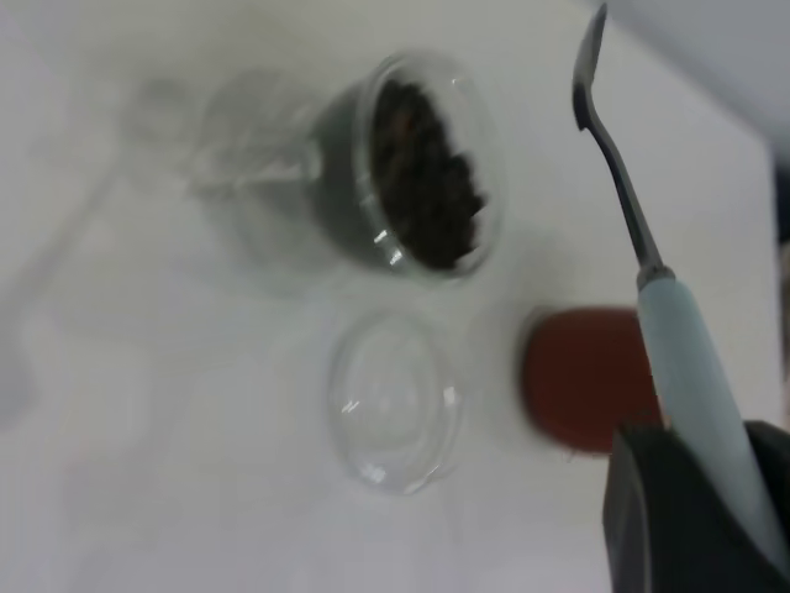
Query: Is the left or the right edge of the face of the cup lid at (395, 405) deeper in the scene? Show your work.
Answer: Normal (right, down, forward): x=0.74, y=-0.03, z=-0.67
Result: Right
